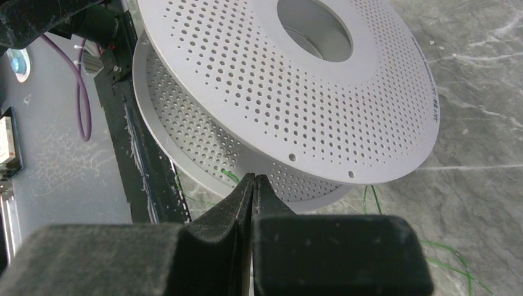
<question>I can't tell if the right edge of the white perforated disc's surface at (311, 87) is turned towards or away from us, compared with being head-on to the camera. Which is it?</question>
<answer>Away.</answer>
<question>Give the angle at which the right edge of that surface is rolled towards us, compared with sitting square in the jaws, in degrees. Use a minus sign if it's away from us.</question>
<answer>-24</answer>
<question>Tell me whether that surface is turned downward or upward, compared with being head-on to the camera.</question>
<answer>Up.</answer>
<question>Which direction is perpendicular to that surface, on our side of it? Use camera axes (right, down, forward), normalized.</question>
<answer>[0.38, -0.36, -0.85]</answer>
